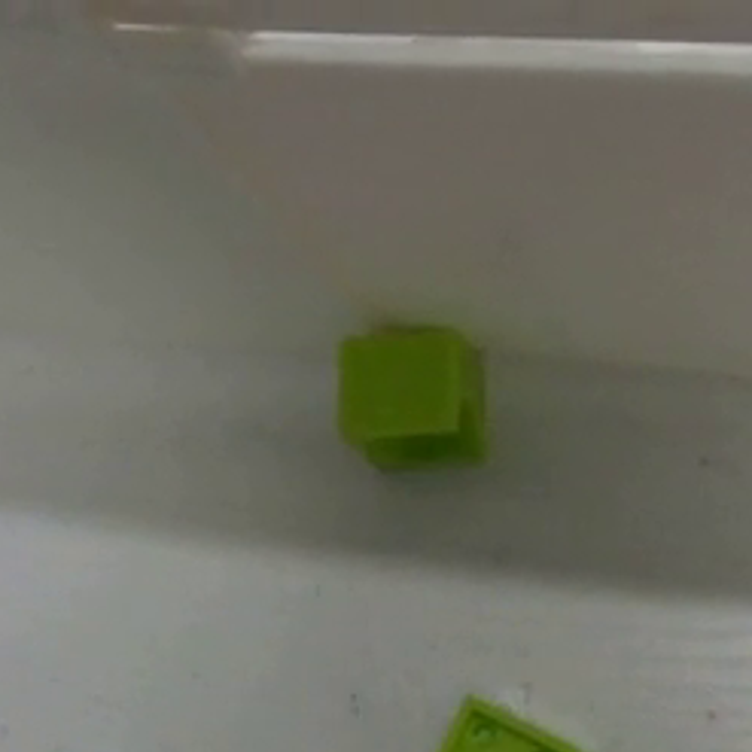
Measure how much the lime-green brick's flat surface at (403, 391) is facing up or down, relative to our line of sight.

Up by 12°.

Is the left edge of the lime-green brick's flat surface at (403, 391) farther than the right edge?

Yes.

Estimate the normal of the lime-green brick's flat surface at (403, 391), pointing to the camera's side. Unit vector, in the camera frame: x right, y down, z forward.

(-0.38, -0.20, -0.90)

